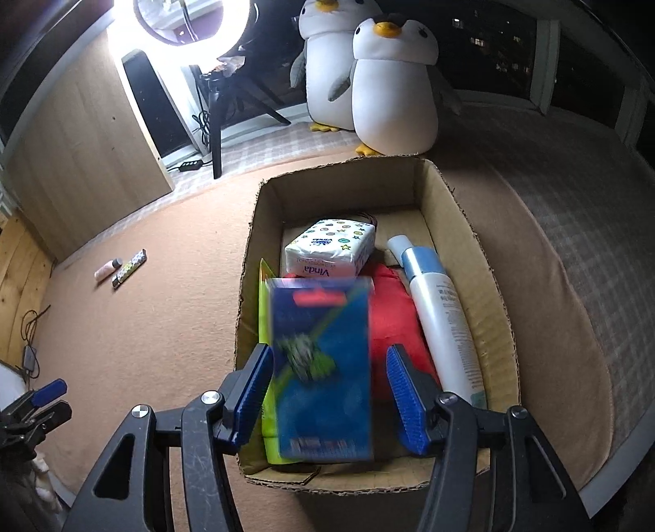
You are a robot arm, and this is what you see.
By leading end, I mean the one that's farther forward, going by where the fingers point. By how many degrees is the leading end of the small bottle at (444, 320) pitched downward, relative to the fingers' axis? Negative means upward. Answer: -39
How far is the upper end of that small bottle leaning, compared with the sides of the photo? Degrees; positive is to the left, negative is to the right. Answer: 19
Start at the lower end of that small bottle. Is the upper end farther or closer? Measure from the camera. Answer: farther
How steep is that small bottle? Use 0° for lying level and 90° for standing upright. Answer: 5 degrees
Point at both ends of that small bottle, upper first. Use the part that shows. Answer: (407, 230) and (472, 413)
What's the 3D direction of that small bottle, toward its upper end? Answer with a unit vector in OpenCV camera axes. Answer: [-0.11, -0.76, 0.64]
